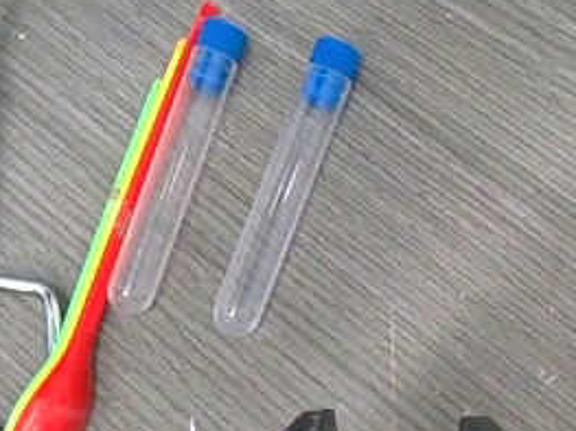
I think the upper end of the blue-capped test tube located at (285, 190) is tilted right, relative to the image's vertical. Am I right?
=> Yes.
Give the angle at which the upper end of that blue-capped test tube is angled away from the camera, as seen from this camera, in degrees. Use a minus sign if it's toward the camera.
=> 10
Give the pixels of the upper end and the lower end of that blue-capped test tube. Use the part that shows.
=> (344, 41) and (228, 334)
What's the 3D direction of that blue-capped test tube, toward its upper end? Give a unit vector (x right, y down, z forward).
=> x=0.37, y=-0.92, z=0.14
